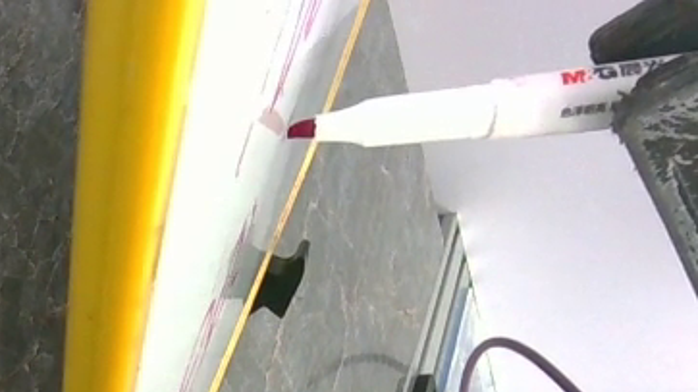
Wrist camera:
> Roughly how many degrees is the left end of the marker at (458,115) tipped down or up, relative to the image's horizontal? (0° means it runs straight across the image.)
down by 6 degrees
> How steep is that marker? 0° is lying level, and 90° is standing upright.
73 degrees
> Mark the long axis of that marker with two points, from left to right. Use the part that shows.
(286,134) and (668,91)
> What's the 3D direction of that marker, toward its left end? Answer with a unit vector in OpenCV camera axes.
[-1.00, 0.03, 0.06]
